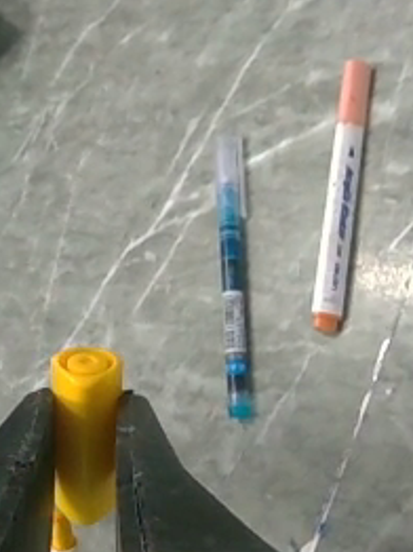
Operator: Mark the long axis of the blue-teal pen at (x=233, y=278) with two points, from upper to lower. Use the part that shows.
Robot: (x=228, y=135) and (x=238, y=420)
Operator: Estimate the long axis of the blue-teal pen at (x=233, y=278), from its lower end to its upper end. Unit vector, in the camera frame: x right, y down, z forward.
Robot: (-0.03, -0.95, 0.32)
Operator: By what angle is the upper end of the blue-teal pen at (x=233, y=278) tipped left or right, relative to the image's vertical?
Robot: 2° left.
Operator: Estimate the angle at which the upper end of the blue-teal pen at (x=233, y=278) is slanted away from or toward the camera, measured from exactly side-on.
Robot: 19° away.
